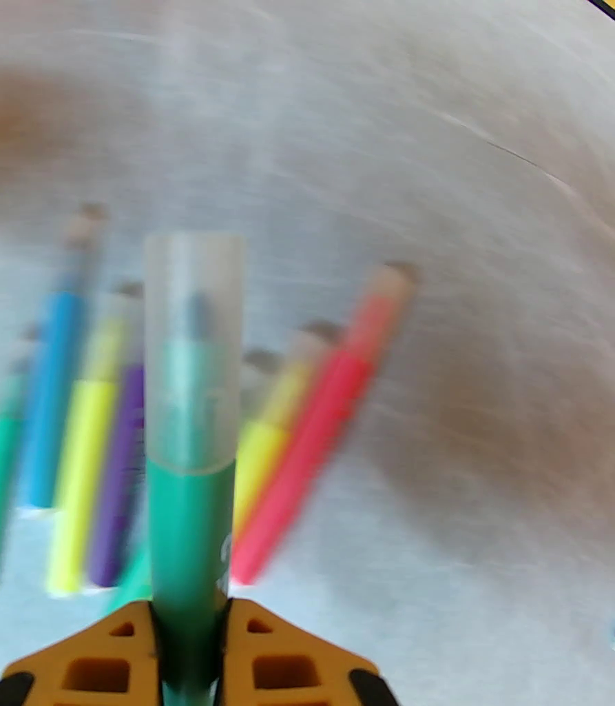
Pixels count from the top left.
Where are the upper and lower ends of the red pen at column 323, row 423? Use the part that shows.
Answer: column 399, row 261 and column 231, row 579
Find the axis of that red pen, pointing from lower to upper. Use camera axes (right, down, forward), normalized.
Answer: (0.46, -0.86, 0.22)
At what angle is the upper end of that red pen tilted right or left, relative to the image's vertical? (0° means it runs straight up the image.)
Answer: Right by 28°.
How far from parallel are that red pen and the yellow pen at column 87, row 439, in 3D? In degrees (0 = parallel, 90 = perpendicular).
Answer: 18°.
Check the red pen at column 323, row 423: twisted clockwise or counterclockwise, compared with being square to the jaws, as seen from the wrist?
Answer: Clockwise.
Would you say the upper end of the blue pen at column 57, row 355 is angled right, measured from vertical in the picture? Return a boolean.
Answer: True
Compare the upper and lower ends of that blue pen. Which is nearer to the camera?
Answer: Lower.
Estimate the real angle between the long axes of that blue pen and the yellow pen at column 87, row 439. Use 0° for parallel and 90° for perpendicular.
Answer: 4°.
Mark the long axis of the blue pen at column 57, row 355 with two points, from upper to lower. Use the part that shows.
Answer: column 92, row 203 and column 32, row 509
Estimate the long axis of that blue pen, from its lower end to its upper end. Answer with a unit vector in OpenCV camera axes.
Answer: (0.10, -0.97, 0.23)
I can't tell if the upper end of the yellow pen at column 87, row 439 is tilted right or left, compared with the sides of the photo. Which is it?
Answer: Right.
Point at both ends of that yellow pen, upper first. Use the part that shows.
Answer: column 122, row 281 and column 59, row 596
